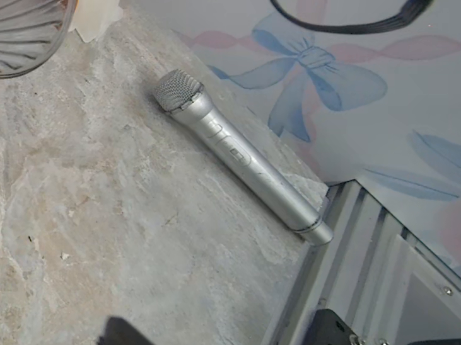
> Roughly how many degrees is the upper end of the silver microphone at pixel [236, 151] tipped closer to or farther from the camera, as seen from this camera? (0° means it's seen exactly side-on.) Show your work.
Ends: upper [162, 77]; lower [327, 242]
Axis, lower to upper (right, down, forward): x=-0.58, y=-0.70, z=-0.42
Result: 25 degrees closer.
